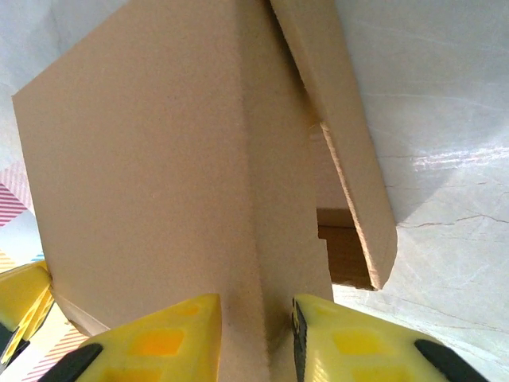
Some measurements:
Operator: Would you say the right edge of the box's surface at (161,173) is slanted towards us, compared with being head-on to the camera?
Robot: yes
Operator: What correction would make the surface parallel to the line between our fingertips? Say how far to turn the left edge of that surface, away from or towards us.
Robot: turn it 40 deg towards us
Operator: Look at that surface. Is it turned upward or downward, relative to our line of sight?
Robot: downward
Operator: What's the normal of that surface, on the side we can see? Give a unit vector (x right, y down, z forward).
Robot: x=-0.65, y=0.18, z=-0.74
